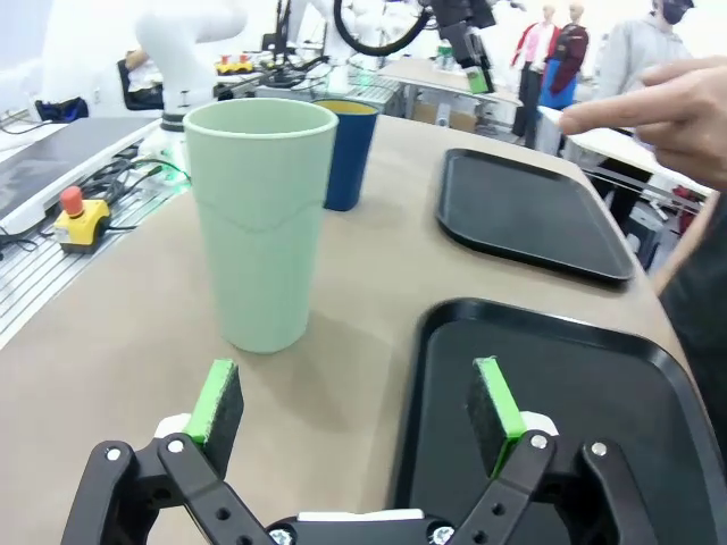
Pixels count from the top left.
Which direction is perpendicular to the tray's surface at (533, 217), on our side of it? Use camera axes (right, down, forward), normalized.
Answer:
[0.12, -0.81, -0.58]
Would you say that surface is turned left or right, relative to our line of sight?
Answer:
Right
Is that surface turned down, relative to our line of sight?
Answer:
Nope
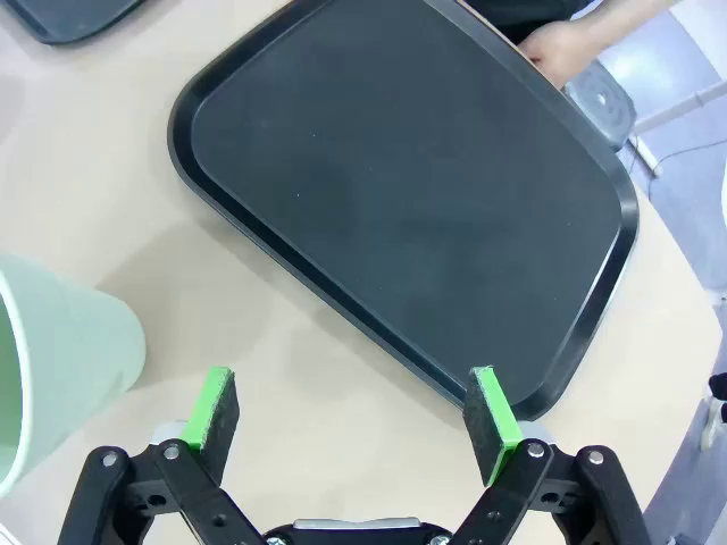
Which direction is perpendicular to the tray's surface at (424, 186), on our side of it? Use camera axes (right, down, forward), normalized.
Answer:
[0.23, -0.10, -0.97]
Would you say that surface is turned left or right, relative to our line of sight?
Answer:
Right
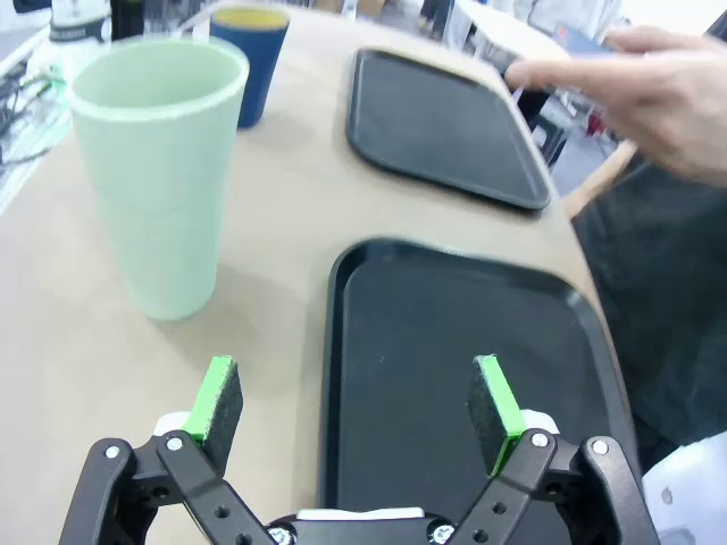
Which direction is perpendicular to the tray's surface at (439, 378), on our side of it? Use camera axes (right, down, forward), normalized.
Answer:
[0.26, -0.61, -0.75]
